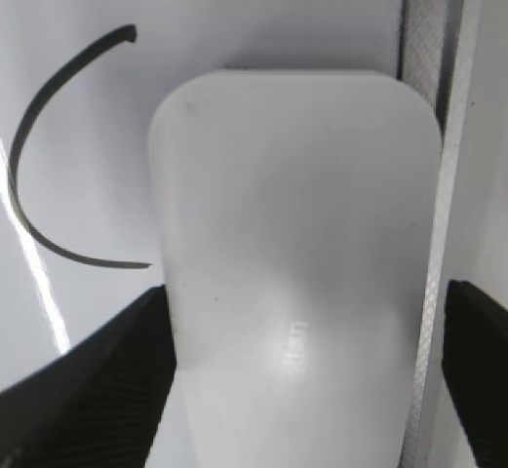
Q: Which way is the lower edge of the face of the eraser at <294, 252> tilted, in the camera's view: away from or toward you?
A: away
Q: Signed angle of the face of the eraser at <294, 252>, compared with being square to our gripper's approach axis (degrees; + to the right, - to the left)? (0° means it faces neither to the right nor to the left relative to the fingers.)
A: 2
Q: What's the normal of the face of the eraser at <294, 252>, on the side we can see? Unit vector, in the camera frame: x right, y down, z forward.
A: [-0.05, 0.43, -0.90]
